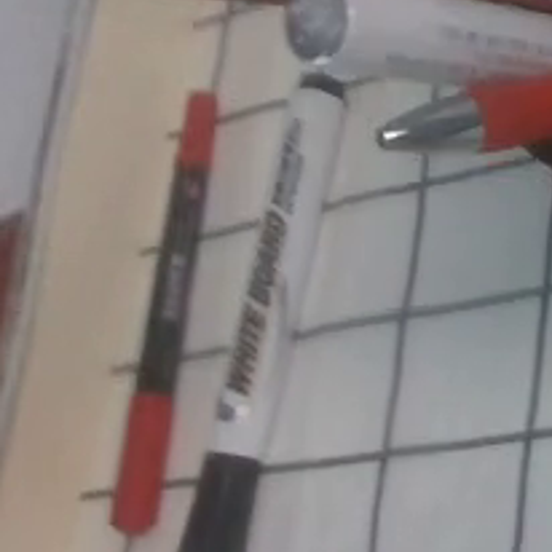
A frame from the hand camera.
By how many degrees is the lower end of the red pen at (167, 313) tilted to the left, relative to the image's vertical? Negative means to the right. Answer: 9
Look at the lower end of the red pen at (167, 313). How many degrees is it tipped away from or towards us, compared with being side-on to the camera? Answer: 23 degrees towards
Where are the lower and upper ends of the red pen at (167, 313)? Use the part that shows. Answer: (131, 534) and (204, 92)
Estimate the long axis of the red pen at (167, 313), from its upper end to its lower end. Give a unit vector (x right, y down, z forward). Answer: (-0.13, 0.90, -0.41)
